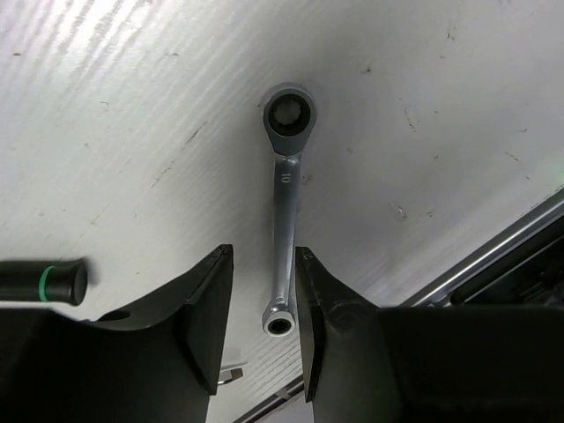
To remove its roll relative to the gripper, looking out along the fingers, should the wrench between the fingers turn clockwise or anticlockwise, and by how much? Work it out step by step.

Ends: upper [290, 84]; lower [279, 337]
Axis, lower to upper (right, down, forward): (0.03, -0.86, -0.50)
Fingers: (0.00, -0.77, 0.64)
Result: Turn it 2° anticlockwise.

